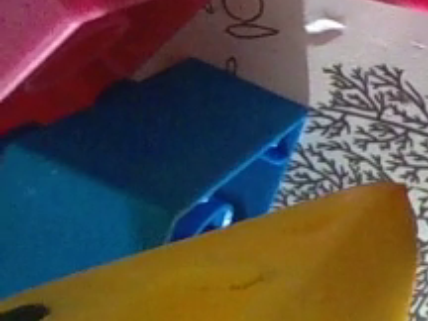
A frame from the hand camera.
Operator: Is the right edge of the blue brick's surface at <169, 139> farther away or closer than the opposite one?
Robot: Farther away.
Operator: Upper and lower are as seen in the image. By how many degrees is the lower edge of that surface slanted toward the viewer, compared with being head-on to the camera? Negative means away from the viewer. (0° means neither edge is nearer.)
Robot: 57
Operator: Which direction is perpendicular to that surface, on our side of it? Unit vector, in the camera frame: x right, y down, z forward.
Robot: x=0.26, y=-0.80, z=-0.54
